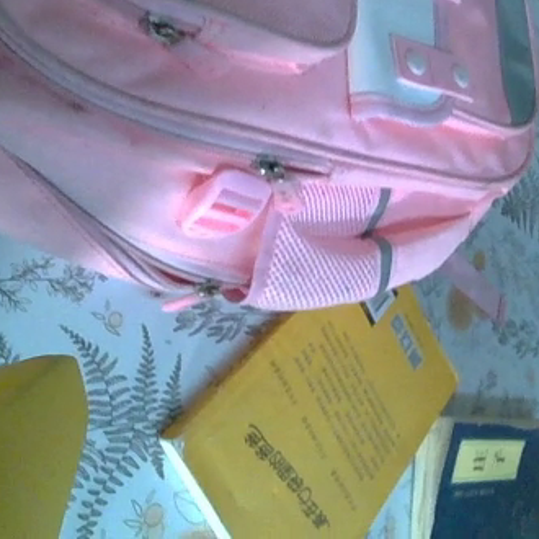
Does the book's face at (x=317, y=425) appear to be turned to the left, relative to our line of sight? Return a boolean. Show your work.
Normal (right, down, forward): [0.65, -0.06, -0.76]
Result: False
